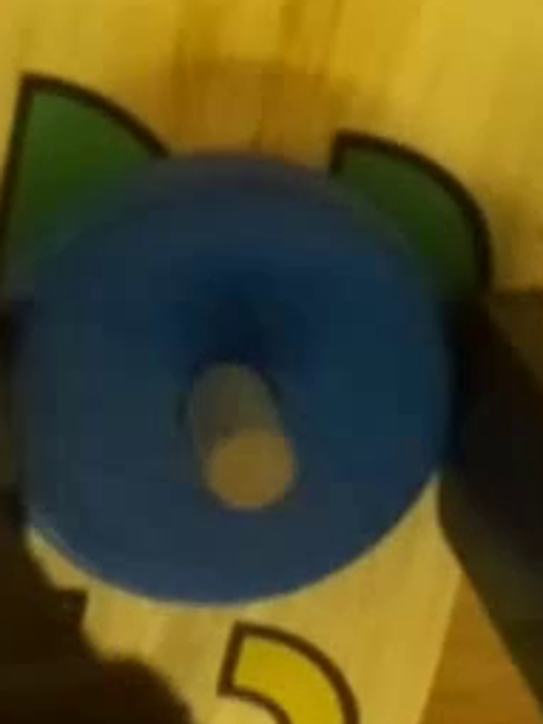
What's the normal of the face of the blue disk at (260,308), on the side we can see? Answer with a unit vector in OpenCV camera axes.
[0.19, 0.27, -0.94]
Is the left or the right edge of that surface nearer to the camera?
the left edge
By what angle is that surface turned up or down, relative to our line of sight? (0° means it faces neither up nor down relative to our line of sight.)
down by 15°
